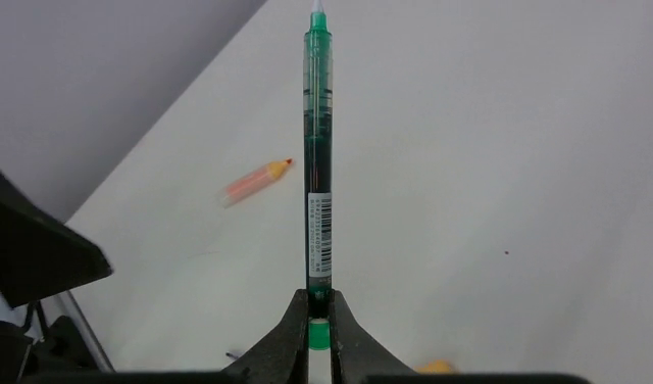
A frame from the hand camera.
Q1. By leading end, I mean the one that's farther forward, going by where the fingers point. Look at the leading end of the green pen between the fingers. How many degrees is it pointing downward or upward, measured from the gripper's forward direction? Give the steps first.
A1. Ends: upper <319, 0>; lower <318, 317>
Axis, lower to upper (right, down, forward): (0.01, -1.00, -0.08)
Fingers: (-0.01, -0.67, 0.74)
Result: upward by 53°

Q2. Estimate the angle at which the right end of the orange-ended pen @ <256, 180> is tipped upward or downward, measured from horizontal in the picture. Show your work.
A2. Ends: right <292, 160>; left <220, 200>
Result: upward by 29°

